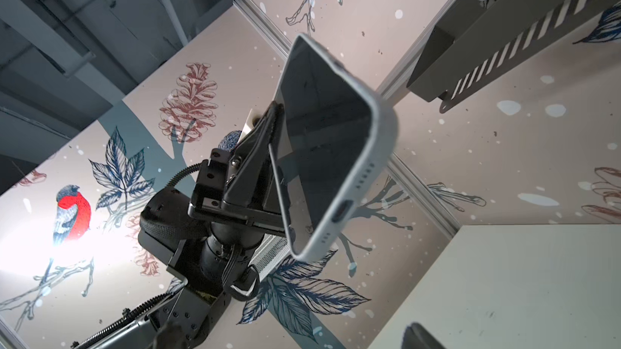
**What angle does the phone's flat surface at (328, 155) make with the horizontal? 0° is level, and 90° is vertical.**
40°

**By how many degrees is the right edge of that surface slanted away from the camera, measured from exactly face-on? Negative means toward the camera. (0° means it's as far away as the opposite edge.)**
-63

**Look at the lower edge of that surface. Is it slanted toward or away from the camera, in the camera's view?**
Toward

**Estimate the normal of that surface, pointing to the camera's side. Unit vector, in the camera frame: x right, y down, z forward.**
x=-0.89, y=-0.21, z=-0.40

